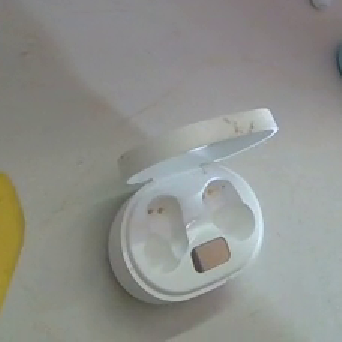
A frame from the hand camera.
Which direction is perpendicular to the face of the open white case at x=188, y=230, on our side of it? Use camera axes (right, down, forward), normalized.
x=0.41, y=-0.36, z=-0.84
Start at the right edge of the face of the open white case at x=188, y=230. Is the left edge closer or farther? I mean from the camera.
Closer
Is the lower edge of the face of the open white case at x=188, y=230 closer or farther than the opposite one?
Closer
